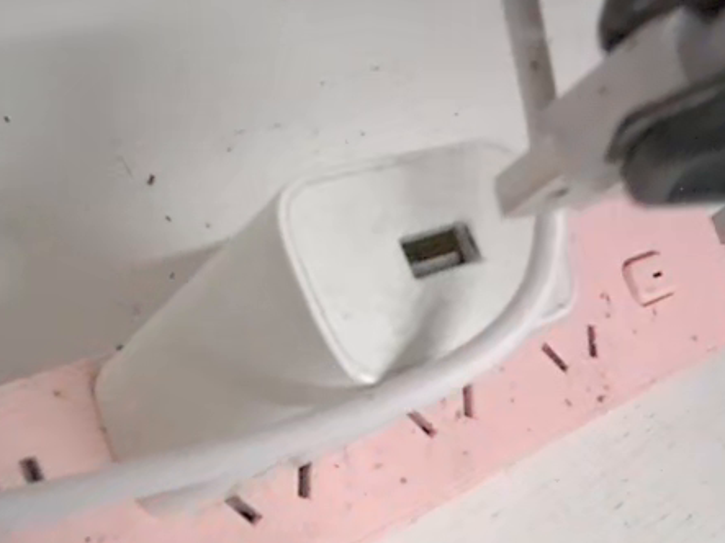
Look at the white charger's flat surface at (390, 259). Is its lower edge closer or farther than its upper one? Closer.
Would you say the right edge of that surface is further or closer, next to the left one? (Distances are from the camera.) Further.
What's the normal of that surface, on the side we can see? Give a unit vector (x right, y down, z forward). (0.54, -0.37, -0.76)
